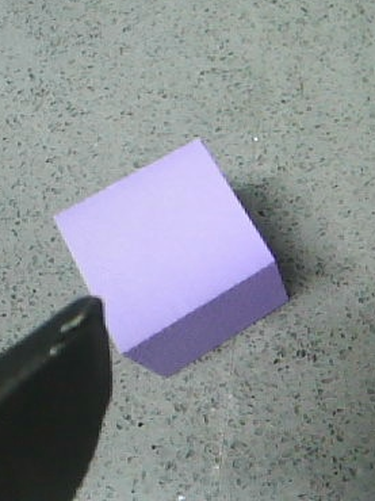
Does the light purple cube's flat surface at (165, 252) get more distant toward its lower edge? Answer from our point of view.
No

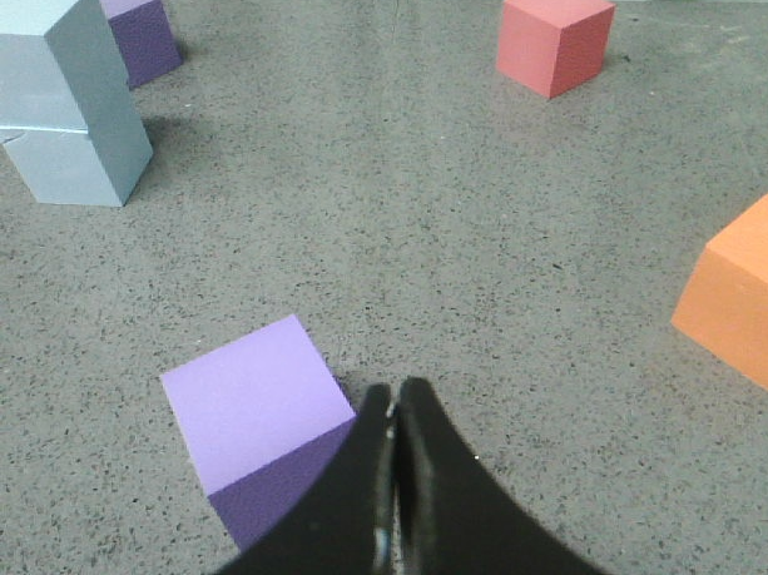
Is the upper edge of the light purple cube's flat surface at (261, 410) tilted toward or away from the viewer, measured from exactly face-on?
Away from the viewer

